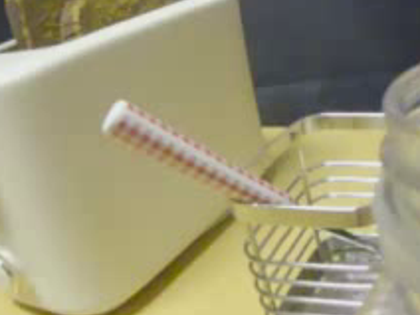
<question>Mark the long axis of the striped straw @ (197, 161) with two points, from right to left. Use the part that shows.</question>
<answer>(289, 208) and (108, 112)</answer>
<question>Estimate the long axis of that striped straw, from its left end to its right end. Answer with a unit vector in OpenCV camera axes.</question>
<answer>[0.82, 0.47, 0.32]</answer>
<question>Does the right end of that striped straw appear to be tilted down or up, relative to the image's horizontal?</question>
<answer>Down</answer>
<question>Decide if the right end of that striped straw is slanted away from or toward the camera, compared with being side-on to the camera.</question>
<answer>Away from the camera</answer>
